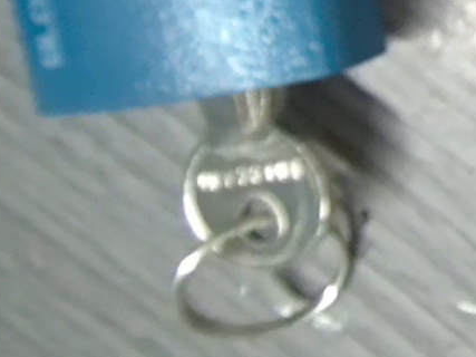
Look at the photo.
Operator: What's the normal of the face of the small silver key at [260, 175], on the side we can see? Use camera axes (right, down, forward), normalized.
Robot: x=-0.67, y=0.36, z=-0.65
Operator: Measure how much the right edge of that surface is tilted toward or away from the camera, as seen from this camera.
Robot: 45 degrees toward
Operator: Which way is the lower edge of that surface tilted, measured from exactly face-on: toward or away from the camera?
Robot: away
